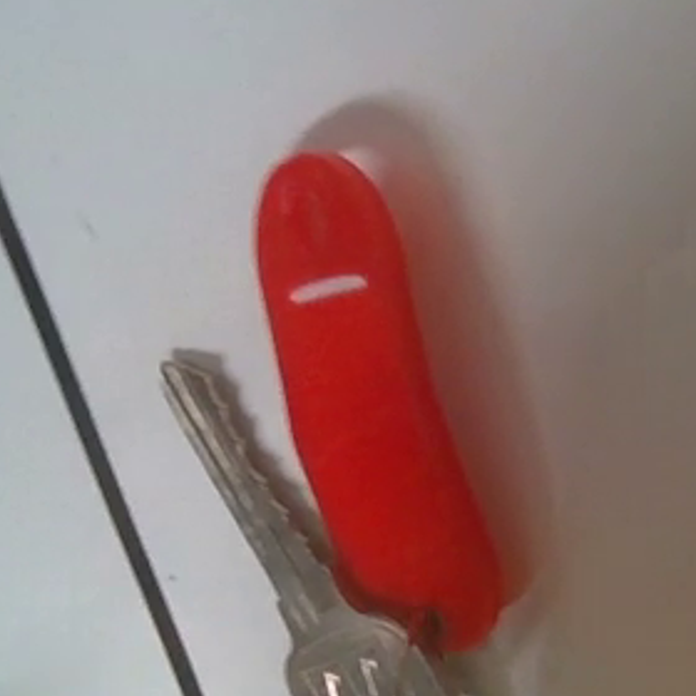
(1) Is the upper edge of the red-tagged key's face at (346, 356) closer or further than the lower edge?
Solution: Closer
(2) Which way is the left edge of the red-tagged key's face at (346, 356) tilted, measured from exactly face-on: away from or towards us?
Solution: Away
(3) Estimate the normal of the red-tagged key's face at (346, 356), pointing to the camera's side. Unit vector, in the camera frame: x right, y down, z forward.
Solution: [-0.66, 0.20, -0.73]
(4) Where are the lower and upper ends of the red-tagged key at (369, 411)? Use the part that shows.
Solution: (435, 658) and (301, 154)
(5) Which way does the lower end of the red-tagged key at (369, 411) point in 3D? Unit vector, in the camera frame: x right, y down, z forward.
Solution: [0.25, 0.97, 0.07]
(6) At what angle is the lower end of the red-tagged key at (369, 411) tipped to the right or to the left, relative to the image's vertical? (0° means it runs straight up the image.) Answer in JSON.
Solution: {"direction": "right", "degrees": 15}
